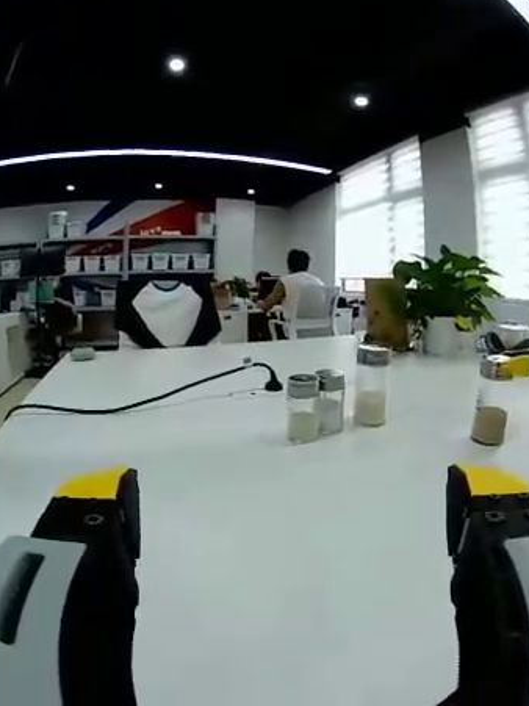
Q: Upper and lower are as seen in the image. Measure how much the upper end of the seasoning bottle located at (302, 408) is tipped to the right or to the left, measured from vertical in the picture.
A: 2 degrees left
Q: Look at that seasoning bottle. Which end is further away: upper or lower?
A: Lower
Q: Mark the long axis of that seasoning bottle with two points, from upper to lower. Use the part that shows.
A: (301, 374) and (303, 442)
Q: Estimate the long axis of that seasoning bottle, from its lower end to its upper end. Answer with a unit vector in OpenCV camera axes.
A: x=-0.04, y=-0.98, z=-0.17
